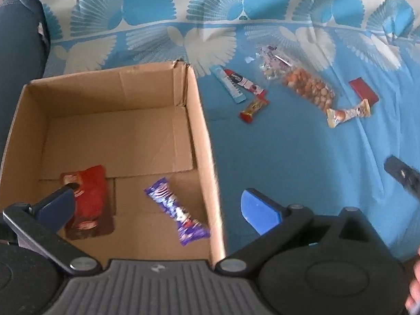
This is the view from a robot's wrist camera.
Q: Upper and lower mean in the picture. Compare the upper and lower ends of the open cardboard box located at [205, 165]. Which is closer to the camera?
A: the lower end
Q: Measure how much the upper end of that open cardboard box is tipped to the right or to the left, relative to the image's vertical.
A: 10 degrees to the left
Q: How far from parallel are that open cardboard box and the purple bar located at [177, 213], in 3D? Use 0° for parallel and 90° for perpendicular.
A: 31 degrees
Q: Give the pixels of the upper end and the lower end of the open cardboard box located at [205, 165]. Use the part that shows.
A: [186, 66] and [220, 263]
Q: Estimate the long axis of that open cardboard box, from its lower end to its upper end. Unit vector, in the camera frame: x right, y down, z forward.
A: x=-0.17, y=-0.87, z=0.46
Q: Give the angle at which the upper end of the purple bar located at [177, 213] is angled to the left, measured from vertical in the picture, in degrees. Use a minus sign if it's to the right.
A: 38
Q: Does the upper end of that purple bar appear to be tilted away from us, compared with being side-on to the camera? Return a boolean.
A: true
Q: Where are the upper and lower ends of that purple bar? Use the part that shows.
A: [153, 182] and [200, 244]
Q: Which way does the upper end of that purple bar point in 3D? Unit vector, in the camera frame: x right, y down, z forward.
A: x=-0.62, y=-0.59, z=0.52
